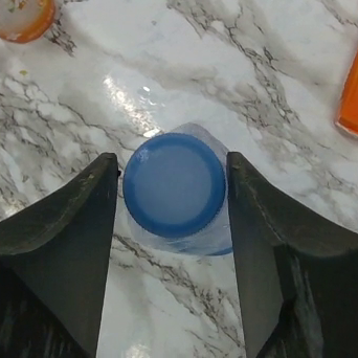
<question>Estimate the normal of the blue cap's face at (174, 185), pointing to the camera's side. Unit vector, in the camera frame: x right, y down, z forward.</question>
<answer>x=-0.12, y=-0.11, z=-0.99</answer>
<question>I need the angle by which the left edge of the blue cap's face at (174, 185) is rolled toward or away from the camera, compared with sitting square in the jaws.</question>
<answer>5° away.</answer>
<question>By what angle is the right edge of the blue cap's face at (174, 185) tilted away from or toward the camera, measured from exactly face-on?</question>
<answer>8° toward.</answer>
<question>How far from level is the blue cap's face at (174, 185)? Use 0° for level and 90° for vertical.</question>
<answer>1°.</answer>
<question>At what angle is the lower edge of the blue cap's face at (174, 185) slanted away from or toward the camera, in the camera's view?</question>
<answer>5° toward.</answer>
